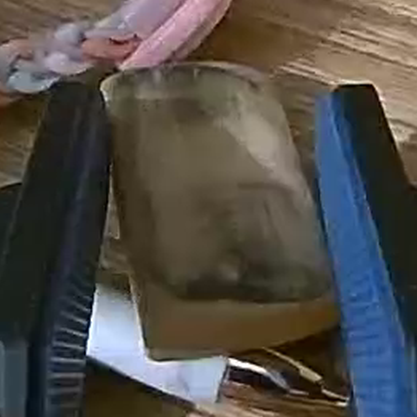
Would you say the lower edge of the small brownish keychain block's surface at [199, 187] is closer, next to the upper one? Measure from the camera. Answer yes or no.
yes
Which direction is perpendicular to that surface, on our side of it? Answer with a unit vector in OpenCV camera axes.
x=0.00, y=-0.44, z=-0.90
